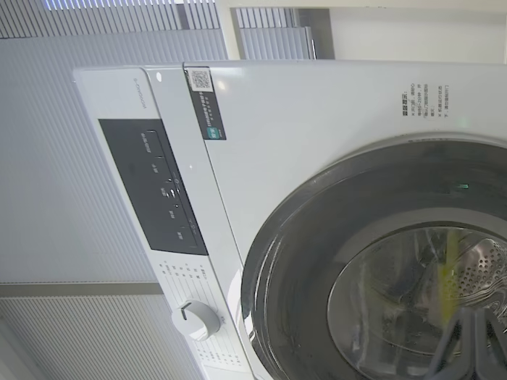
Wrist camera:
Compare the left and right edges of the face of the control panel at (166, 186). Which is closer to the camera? The right edge.
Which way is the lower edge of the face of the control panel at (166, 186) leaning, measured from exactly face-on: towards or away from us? Away from us.
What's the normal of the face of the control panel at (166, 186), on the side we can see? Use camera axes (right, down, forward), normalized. [-0.43, 0.33, -0.84]
